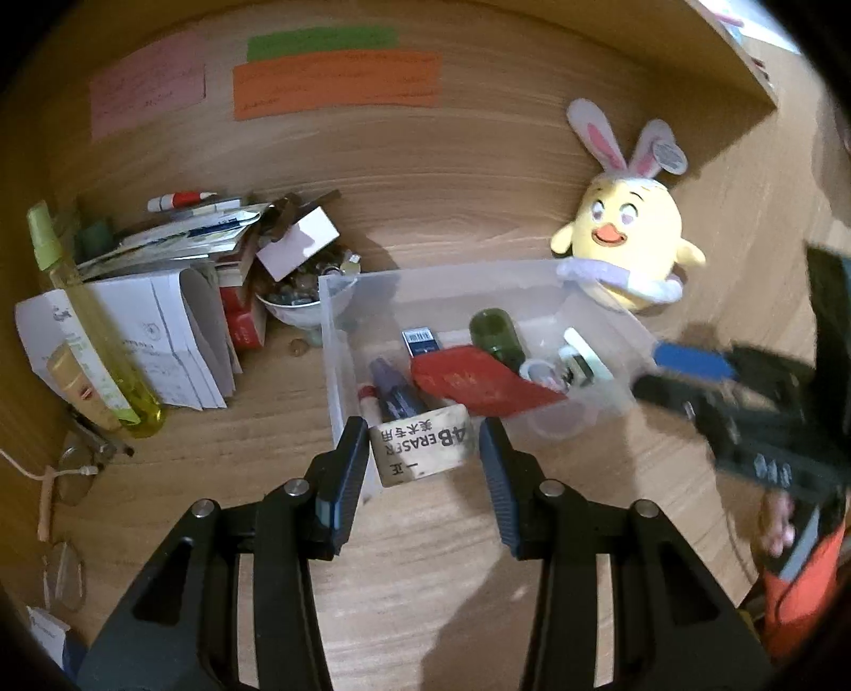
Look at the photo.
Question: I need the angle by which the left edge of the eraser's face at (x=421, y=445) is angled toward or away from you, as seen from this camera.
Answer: 7 degrees toward

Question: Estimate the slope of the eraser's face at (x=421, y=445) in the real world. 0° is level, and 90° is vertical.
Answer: 31 degrees

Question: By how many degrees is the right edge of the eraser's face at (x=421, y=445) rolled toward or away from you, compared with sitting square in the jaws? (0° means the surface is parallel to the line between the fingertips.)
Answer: 7 degrees away

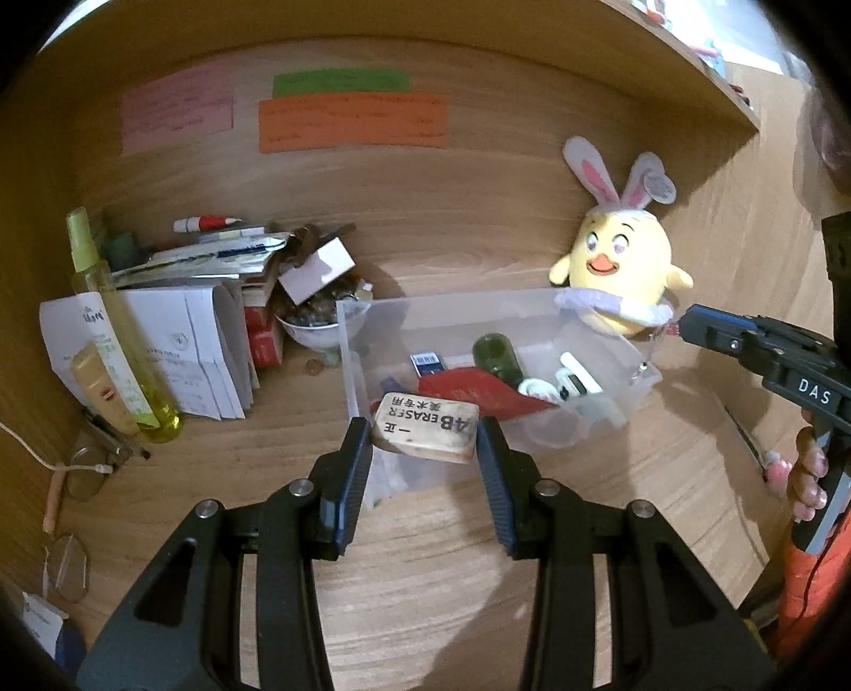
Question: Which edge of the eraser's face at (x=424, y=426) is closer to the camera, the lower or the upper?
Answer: Lower

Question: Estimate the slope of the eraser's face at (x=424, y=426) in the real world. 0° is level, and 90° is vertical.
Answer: 8 degrees

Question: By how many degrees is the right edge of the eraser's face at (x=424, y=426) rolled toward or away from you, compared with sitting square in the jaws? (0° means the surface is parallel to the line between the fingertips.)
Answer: 2 degrees toward

